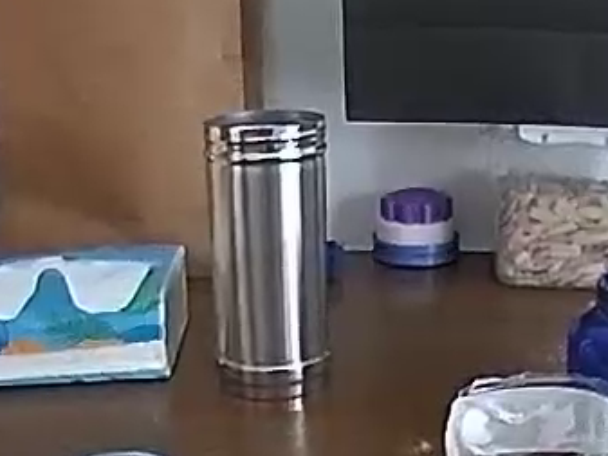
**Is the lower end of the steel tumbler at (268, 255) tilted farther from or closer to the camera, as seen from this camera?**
farther

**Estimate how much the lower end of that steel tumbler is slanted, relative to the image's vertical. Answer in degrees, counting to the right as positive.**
1

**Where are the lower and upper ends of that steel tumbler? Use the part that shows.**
(271, 400) and (267, 110)

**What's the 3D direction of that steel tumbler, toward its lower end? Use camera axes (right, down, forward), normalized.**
[0.01, 0.97, 0.24]

